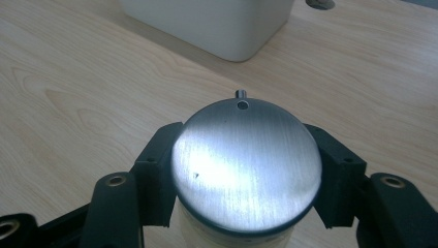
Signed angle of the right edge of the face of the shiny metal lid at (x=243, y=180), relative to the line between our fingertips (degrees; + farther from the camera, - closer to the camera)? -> -2
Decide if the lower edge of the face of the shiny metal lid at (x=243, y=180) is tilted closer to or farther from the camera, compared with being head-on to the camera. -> closer
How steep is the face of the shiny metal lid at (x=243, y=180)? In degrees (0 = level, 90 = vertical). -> 3°
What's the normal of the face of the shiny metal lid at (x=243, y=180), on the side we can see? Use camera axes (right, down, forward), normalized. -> (-0.03, -0.61, -0.79)
